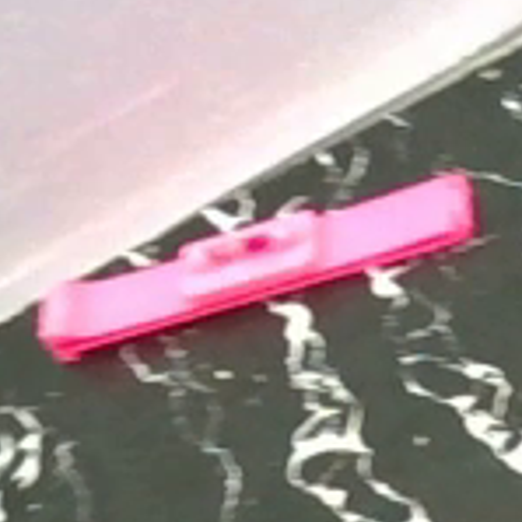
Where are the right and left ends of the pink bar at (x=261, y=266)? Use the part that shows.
(x=475, y=203) and (x=38, y=332)

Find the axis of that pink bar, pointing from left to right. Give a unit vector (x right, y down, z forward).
x=0.91, y=-0.29, z=-0.29

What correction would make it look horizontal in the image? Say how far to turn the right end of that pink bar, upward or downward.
Turn it downward by 16°

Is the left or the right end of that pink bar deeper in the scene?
The left end

